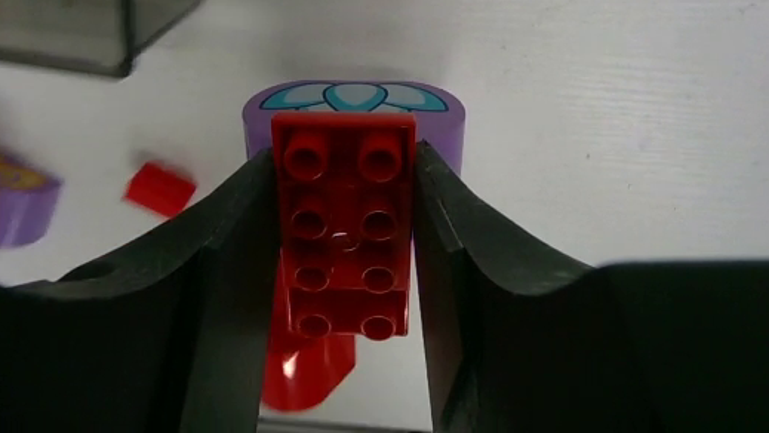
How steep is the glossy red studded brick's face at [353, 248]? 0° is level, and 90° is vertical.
4°
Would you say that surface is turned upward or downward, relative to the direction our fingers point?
Up
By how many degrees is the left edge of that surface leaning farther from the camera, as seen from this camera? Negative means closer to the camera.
3
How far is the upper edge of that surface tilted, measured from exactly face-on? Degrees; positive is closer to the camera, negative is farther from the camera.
35
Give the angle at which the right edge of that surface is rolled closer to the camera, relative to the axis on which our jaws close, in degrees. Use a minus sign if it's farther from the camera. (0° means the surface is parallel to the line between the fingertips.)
1
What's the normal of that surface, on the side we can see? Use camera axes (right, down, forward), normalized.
[0.01, 0.53, -0.85]
